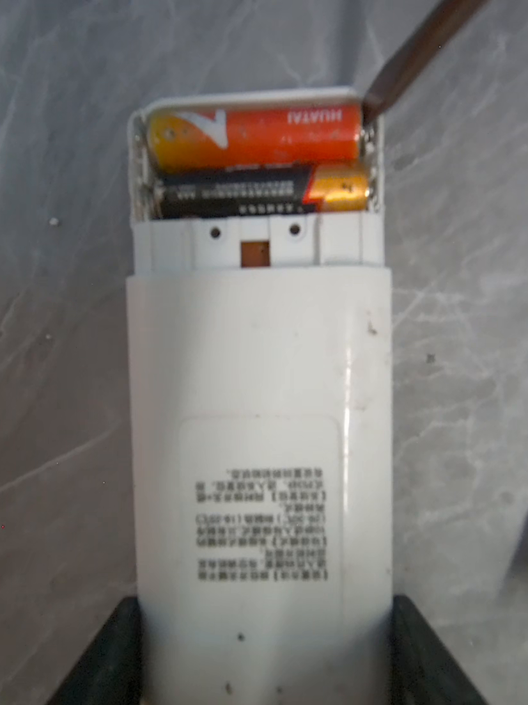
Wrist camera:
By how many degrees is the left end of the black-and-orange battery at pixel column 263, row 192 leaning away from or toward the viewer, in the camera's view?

5 degrees away.

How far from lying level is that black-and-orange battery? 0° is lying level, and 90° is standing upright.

11 degrees.

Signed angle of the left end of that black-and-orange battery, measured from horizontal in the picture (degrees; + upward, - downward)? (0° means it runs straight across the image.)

-3

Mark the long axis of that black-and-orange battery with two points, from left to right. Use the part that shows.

column 156, row 198 and column 370, row 186

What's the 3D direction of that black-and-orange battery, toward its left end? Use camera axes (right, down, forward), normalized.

[-1.00, 0.02, 0.09]

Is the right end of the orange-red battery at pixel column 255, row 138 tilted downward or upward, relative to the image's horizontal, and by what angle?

3 degrees up.

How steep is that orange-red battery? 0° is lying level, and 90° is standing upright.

12 degrees.

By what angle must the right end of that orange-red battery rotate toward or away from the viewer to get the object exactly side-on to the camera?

Turn it 4 degrees away from the viewer.

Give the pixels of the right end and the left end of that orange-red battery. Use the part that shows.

column 361, row 132 and column 149, row 145

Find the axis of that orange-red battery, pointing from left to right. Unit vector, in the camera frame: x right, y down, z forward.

[1.00, -0.03, -0.07]

